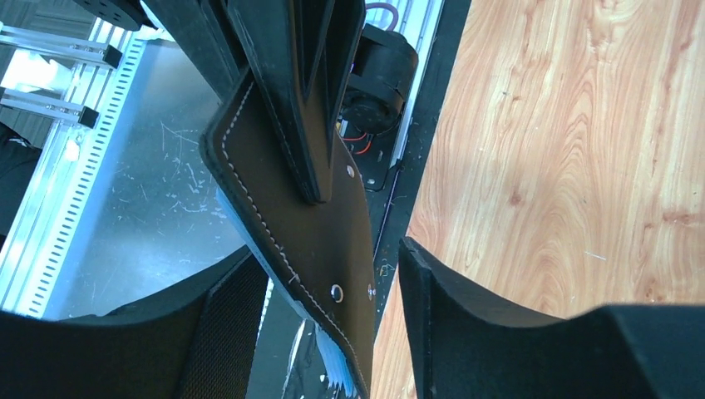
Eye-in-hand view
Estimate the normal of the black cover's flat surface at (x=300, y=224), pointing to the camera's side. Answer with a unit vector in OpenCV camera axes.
[0.94, -0.21, -0.28]

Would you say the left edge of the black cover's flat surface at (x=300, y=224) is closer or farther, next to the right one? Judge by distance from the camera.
Closer.

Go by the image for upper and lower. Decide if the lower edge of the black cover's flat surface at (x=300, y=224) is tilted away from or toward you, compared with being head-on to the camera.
Toward.

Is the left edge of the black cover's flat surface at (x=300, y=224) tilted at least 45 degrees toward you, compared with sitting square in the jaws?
Yep.

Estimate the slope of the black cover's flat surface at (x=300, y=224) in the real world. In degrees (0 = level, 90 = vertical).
83 degrees.

